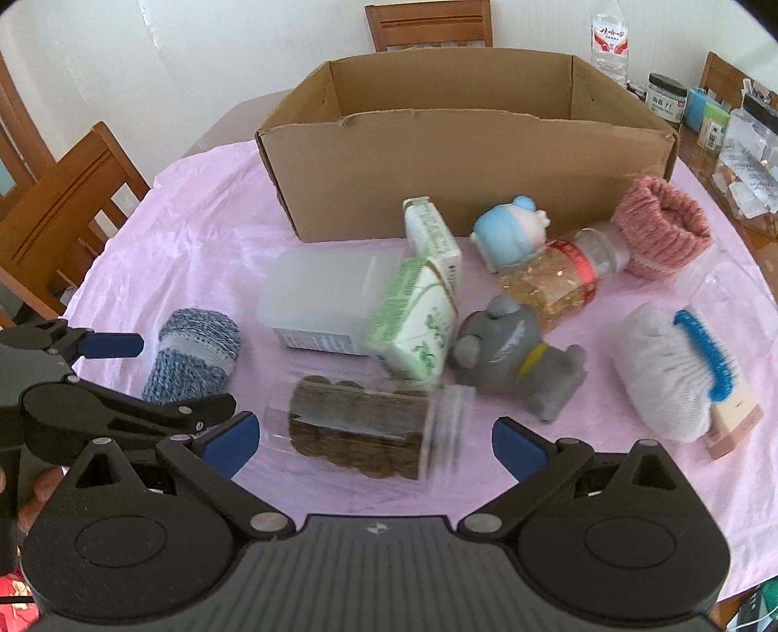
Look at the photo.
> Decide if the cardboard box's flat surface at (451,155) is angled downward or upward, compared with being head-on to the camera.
downward
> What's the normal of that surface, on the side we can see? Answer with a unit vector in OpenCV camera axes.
x=-0.11, y=0.83, z=-0.55
